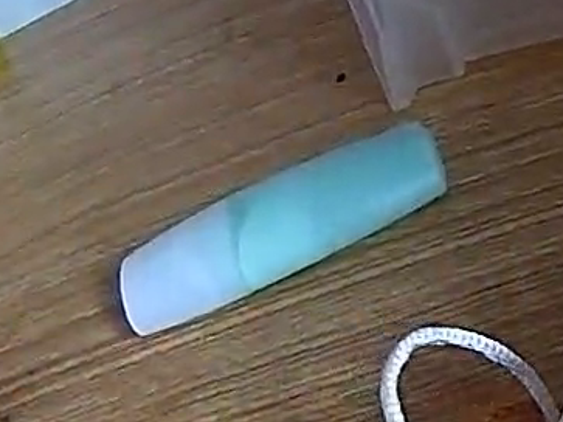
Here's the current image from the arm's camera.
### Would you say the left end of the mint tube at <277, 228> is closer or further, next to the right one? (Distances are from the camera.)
further

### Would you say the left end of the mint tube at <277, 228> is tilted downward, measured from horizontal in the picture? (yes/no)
yes

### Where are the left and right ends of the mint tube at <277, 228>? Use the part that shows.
<118, 313> and <441, 150>

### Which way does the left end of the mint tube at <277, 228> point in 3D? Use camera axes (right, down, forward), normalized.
x=-0.90, y=0.41, z=0.14

